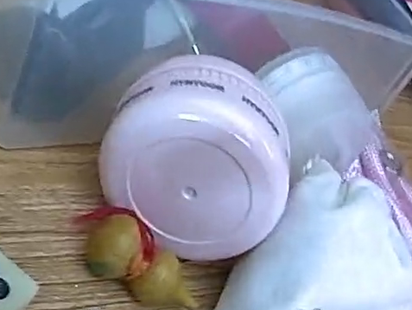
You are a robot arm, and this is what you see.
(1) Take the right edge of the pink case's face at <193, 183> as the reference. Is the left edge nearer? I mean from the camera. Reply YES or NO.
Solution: NO
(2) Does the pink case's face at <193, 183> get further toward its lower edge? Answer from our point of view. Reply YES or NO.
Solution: YES
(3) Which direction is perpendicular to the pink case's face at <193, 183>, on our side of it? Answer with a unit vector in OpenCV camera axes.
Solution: (-0.13, 0.58, -0.80)
